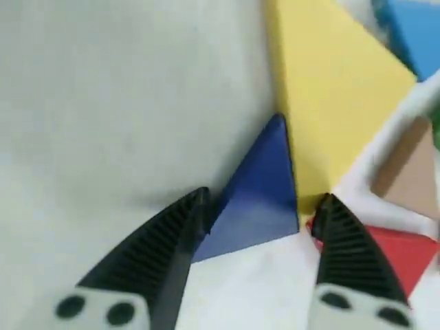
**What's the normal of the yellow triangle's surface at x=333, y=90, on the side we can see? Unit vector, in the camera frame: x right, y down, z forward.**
(0.16, 0.35, -0.92)

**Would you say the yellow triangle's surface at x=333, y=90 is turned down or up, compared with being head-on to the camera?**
Down.

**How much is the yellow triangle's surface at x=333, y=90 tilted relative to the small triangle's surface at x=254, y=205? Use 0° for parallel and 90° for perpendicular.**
5 degrees.

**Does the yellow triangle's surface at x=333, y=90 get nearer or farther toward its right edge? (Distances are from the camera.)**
Farther.

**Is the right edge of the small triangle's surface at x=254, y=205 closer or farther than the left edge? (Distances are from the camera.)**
Farther.

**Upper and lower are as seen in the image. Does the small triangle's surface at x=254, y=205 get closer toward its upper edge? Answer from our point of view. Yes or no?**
Yes.

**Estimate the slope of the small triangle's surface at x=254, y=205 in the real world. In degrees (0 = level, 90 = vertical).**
7 degrees.

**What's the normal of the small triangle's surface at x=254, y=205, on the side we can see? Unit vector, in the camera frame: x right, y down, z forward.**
(0.19, 0.43, -0.88)

